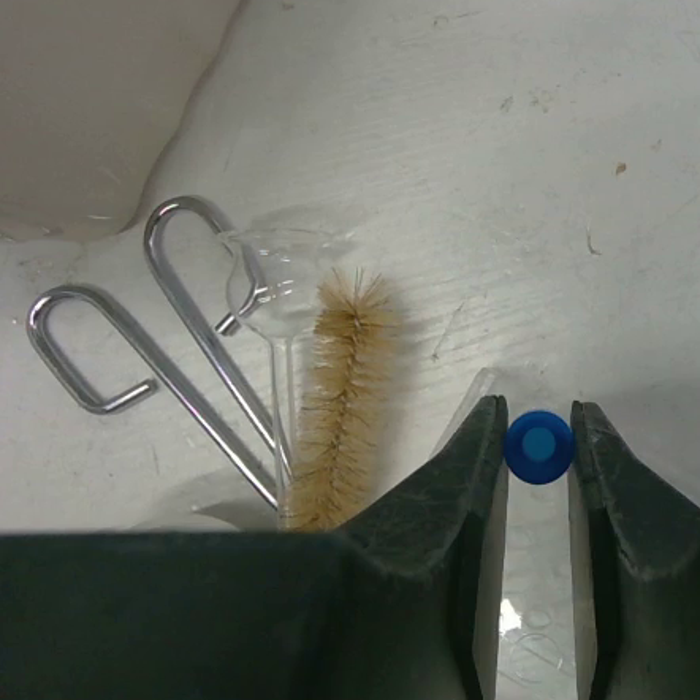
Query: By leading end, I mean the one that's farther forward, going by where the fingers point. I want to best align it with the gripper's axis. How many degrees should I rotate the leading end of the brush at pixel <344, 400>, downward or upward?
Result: Turn it 40° down.
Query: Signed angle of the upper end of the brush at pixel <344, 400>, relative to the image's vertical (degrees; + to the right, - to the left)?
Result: 9
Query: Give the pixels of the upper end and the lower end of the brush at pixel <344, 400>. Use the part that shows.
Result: <366, 274> and <323, 532>
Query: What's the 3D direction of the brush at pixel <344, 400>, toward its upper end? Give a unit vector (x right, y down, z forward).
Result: (0.16, -0.99, -0.07)
